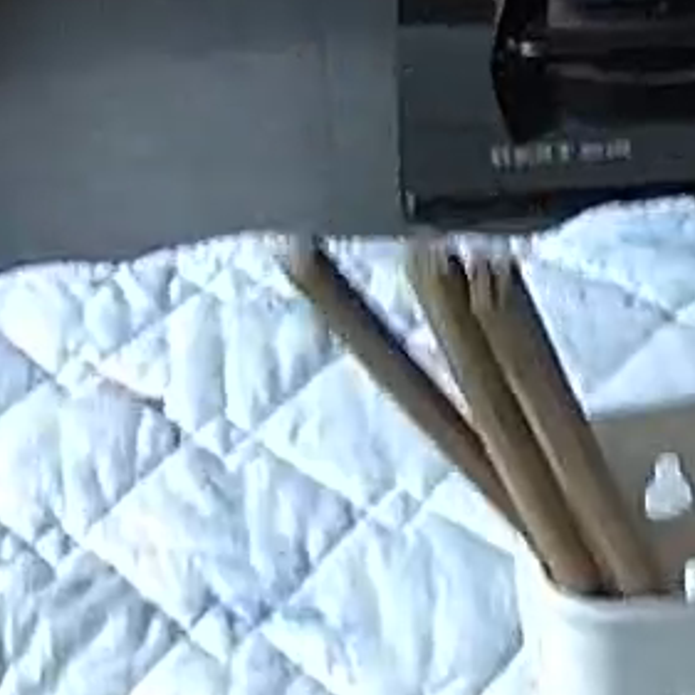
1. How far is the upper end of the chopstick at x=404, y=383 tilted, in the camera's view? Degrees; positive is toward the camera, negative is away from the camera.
46
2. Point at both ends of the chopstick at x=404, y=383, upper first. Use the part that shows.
x=289, y=242 and x=524, y=520
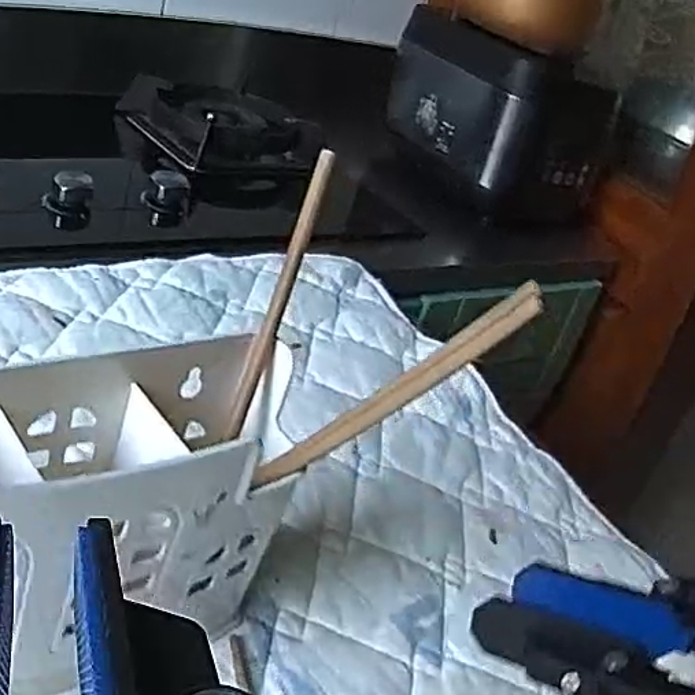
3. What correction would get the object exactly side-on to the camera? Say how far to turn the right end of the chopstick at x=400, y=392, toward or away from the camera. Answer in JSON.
{"turn": "away", "degrees": 20}
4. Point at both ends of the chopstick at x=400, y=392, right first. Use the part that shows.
x=542, y=292 and x=252, y=486
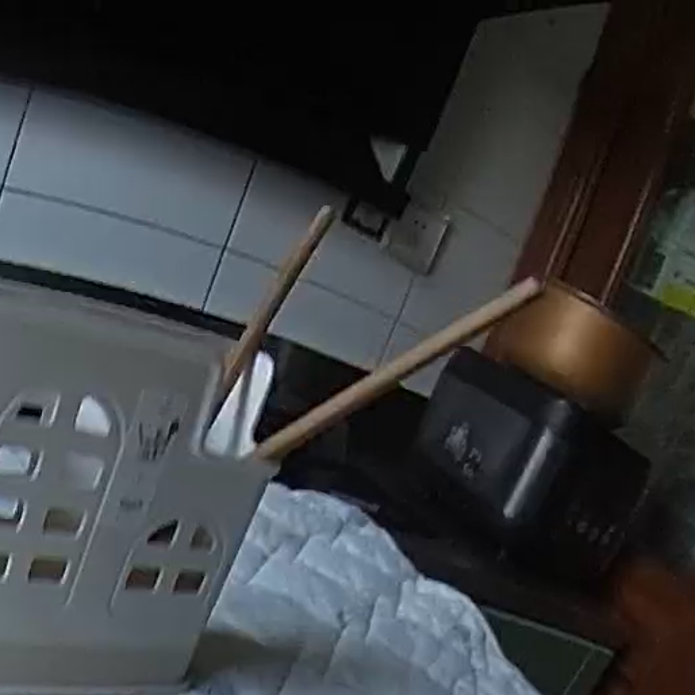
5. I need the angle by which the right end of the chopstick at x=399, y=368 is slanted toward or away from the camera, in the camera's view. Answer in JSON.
{"direction": "toward", "degrees": 3}
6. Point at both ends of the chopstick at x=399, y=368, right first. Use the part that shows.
x=541, y=283 and x=257, y=461
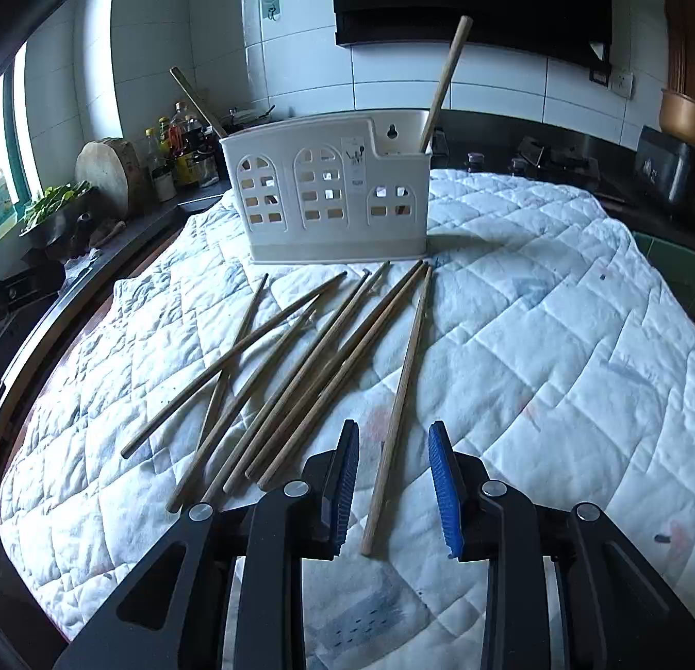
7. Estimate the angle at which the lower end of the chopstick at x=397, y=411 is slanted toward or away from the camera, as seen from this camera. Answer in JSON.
{"direction": "toward", "degrees": 39}
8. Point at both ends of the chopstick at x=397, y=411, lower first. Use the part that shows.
x=363, y=555 and x=429, y=266
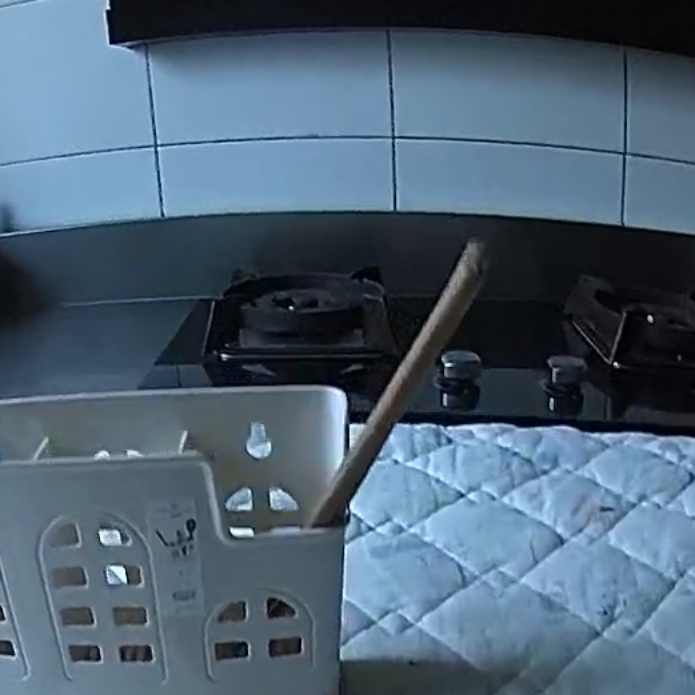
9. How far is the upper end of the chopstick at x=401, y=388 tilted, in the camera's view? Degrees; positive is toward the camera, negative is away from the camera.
38
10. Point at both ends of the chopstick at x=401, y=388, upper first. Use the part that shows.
x=486, y=245 and x=314, y=532
